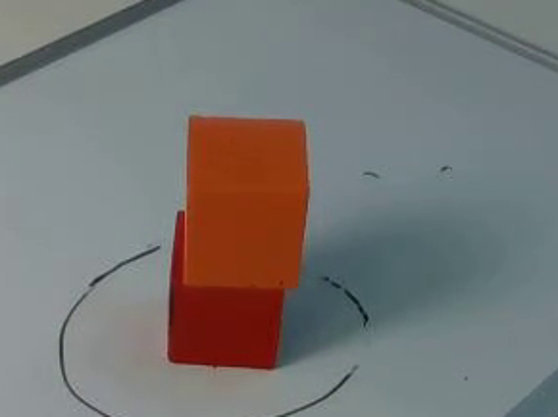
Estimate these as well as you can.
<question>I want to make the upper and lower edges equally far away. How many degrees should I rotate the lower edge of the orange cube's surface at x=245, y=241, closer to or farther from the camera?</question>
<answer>Turn it 35° closer to the camera.</answer>
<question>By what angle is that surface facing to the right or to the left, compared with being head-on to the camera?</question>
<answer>0°.</answer>
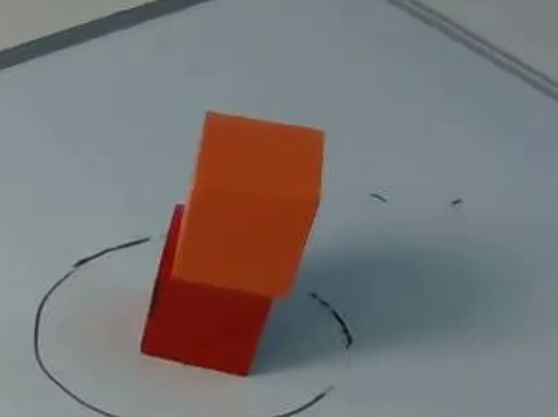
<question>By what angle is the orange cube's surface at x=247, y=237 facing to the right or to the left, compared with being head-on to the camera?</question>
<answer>4° to the left.</answer>
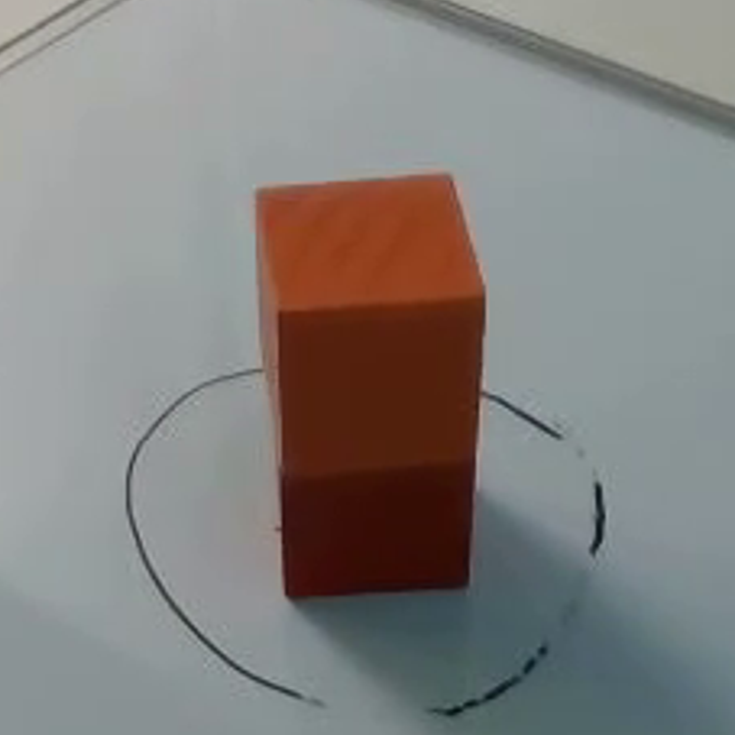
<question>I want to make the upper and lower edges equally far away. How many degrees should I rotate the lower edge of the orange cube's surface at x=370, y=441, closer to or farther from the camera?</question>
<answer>Turn it 44° closer to the camera.</answer>
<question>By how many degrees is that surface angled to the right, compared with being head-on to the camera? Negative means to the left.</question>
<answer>9</answer>
